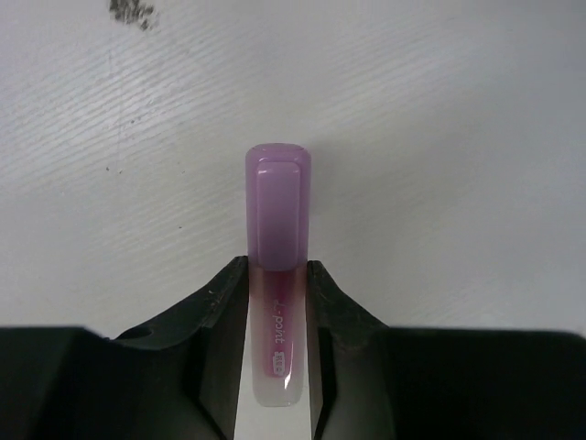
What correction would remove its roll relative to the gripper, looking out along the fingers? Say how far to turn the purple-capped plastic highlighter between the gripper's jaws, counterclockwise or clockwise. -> turn it 1 deg counterclockwise
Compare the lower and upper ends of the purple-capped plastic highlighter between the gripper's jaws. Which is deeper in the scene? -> lower
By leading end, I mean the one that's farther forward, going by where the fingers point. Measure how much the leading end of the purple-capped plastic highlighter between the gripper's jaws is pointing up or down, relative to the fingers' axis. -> 64 deg up
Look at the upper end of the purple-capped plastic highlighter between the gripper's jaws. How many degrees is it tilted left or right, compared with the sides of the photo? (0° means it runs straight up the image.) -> 1 deg right
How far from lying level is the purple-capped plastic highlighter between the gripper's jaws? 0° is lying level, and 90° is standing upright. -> 10 deg
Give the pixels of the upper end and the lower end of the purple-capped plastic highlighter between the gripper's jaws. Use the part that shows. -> (279, 144) and (276, 405)
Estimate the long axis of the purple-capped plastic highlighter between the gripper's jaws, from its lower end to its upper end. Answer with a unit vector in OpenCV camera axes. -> [0.03, -0.92, -0.40]
